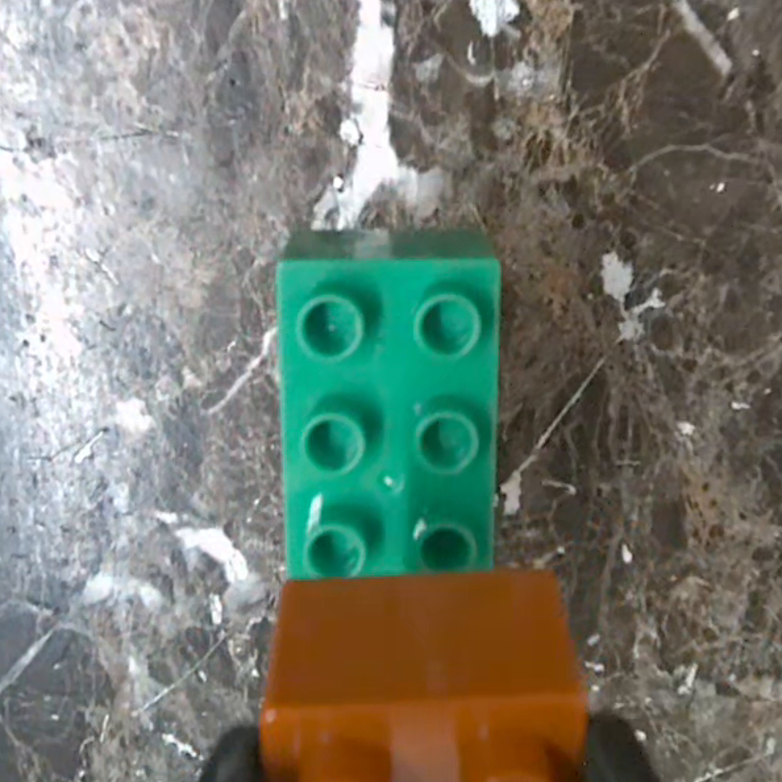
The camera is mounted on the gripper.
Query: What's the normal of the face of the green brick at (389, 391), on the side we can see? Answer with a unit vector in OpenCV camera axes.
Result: [-0.02, 0.33, -0.94]
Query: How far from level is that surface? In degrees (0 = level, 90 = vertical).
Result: 3 degrees.
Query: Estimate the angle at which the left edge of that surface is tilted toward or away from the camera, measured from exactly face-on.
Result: 1 degree away from the camera.
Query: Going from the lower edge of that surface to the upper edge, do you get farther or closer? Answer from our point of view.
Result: Closer.
